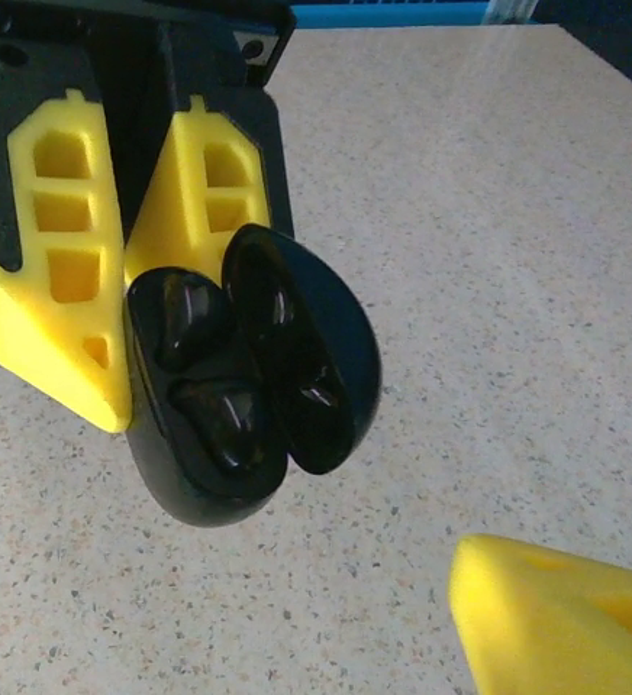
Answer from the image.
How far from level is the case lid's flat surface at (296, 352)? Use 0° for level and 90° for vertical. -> 74°.
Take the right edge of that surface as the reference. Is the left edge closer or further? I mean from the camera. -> Further.
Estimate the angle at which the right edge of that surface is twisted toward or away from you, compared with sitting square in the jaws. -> Toward me by 59°.
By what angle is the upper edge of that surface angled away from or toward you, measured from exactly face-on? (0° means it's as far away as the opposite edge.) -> Toward me by 8°.
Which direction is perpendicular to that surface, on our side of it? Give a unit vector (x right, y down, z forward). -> [-0.75, 0.08, -0.66]
